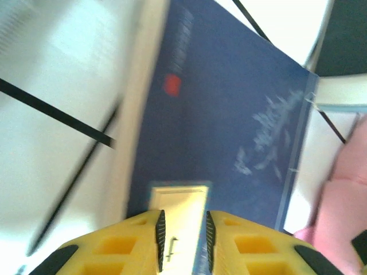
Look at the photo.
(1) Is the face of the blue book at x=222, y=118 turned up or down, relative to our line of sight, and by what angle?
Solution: 6° down
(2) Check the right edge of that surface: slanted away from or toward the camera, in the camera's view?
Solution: away from the camera
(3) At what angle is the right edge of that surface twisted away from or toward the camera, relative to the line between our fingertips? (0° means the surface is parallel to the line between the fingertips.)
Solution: 36° away from the camera
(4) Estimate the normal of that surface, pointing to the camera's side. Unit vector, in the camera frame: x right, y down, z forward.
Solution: x=0.58, y=0.14, z=-0.80
